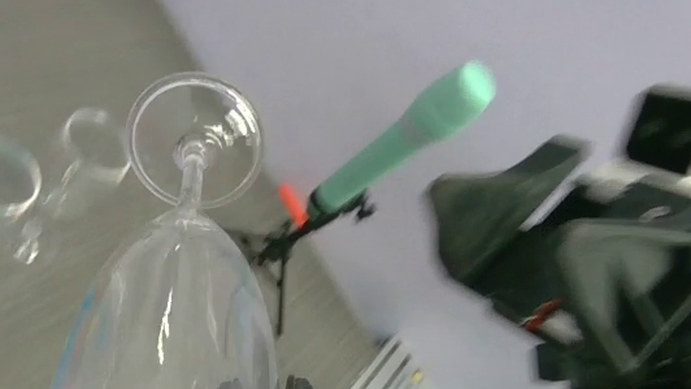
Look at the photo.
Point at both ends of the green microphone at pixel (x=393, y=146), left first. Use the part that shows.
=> (x=308, y=212) and (x=490, y=72)
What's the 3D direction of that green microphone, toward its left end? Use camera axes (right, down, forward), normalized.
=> [-0.55, 0.40, 0.73]
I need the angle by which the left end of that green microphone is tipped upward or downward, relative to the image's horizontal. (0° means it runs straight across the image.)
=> Downward by 38 degrees.
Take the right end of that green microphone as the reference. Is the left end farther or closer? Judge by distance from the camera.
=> Farther.
